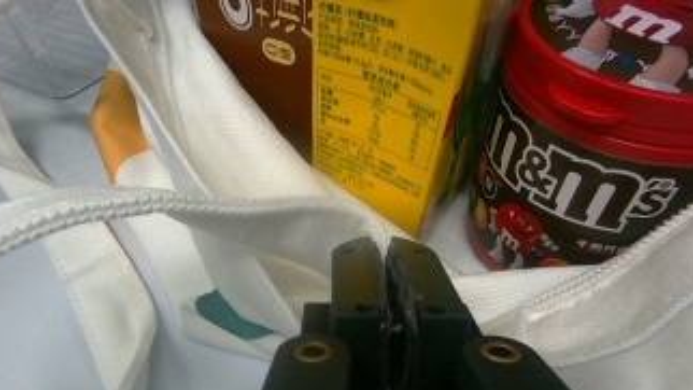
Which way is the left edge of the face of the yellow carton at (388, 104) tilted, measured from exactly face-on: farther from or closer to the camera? Farther.
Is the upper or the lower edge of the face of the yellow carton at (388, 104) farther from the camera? Lower.
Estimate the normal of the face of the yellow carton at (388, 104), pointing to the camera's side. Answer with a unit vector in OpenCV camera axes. (-0.53, 0.55, -0.64)
